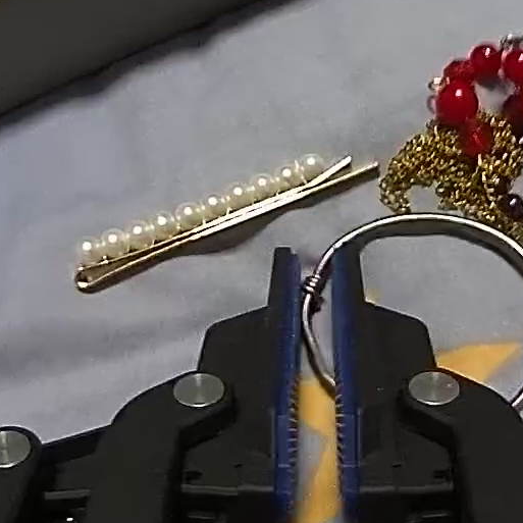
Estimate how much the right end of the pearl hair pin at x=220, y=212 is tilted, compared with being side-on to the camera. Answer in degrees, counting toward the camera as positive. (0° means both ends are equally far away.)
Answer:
-3
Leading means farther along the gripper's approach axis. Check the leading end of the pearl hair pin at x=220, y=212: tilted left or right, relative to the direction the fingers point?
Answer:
Right
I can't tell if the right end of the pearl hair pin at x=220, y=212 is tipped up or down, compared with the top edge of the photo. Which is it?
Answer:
Up
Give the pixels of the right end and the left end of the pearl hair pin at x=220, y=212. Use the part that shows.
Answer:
x=370, y=150 and x=70, y=270
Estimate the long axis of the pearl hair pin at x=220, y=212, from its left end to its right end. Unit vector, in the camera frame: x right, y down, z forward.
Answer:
(0.92, -0.39, 0.08)
